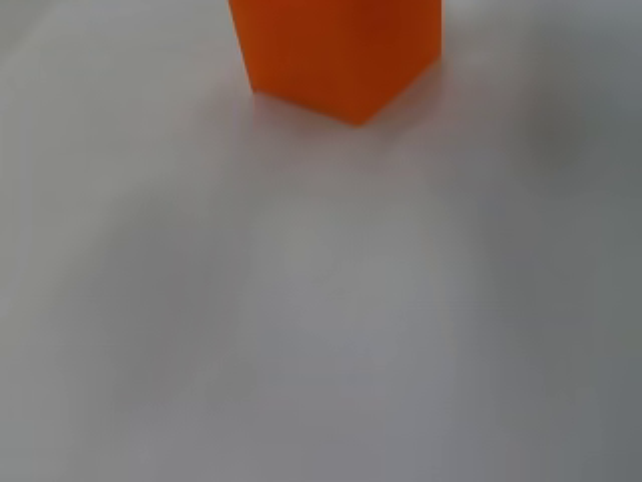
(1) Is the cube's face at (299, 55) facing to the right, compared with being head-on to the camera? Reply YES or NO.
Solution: NO
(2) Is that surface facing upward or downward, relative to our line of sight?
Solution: down
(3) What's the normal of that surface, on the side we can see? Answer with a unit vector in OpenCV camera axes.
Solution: [-0.58, 0.64, -0.50]
